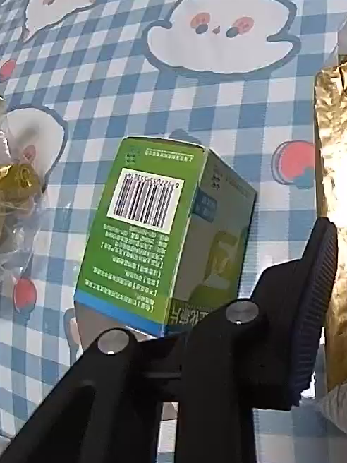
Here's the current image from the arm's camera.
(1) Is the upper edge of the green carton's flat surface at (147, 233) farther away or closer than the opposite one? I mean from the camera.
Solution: farther away
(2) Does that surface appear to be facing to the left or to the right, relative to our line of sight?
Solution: left
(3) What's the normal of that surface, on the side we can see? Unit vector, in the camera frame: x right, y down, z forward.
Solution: (-0.50, -0.24, -0.83)
